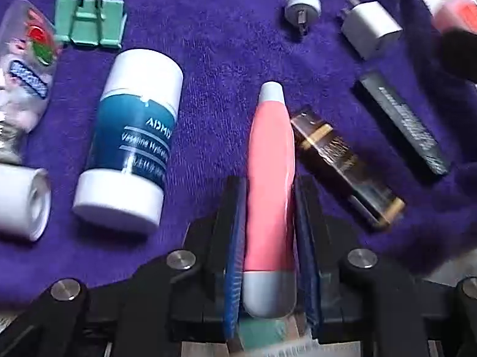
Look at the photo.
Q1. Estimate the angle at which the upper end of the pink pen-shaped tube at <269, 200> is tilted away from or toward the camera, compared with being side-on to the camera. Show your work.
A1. Ends: upper <272, 82>; lower <266, 318>
Axis, lower to upper (right, down, forward): (0.07, -0.92, 0.39)
Result: 22° away

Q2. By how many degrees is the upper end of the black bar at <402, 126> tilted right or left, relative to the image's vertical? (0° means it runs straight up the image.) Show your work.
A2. Ends: upper <363, 75>; lower <440, 178>
Result: 37° left

